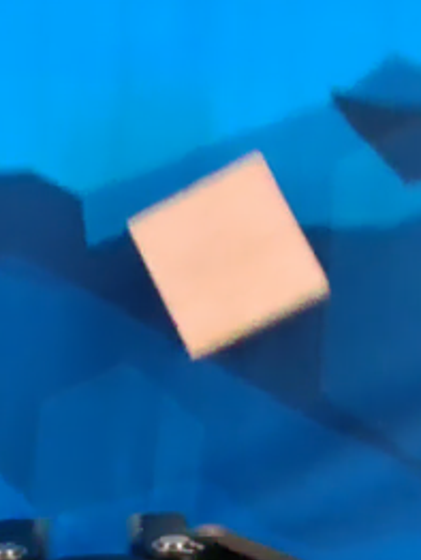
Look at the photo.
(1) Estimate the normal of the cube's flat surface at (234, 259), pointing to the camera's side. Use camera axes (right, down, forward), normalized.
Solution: x=-0.06, y=-0.03, z=-1.00
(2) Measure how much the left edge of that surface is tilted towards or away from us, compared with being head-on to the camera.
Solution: Away by 2 degrees
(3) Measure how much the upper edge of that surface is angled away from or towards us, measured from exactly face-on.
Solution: Away by 3 degrees
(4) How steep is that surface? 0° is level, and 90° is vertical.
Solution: 1 degree
